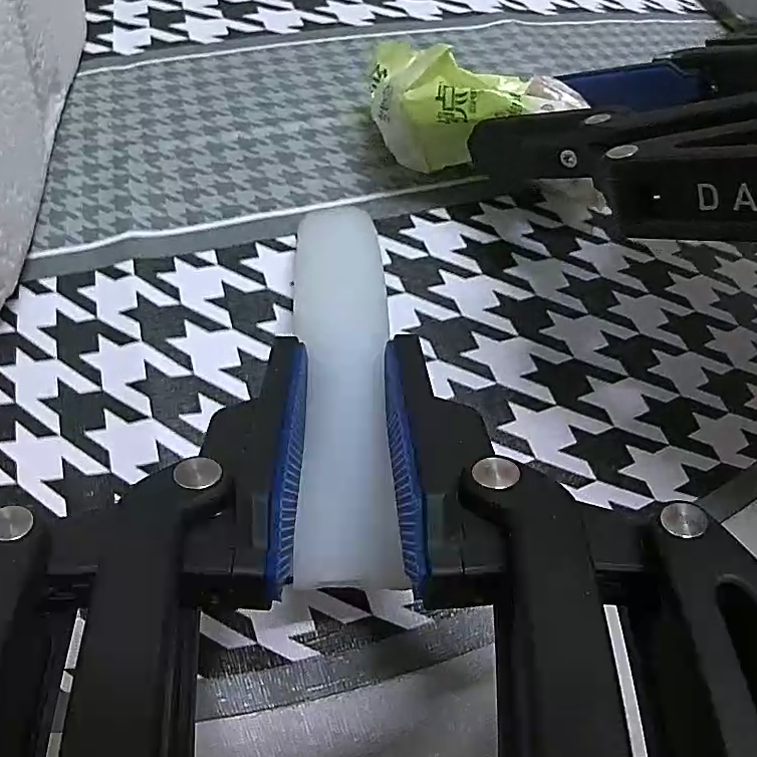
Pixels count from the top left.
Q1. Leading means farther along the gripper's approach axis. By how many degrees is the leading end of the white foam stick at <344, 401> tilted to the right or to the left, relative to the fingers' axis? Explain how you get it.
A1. Ends: upper <338, 209>; lower <350, 590>
Axis, lower to upper (right, down, forward): [-0.06, -0.83, 0.55]
Fingers: [-0.06, -0.53, 0.84]
Result: 1° left

